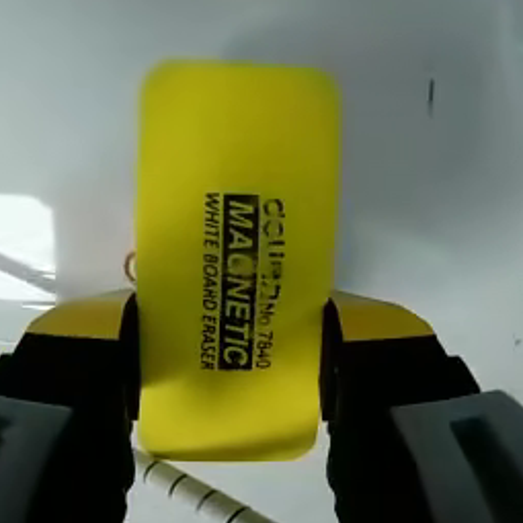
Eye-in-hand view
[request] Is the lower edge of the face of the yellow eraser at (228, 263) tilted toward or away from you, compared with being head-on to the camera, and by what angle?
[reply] 11° away from me
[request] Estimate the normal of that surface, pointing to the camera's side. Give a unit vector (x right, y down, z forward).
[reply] x=0.12, y=0.19, z=-0.97
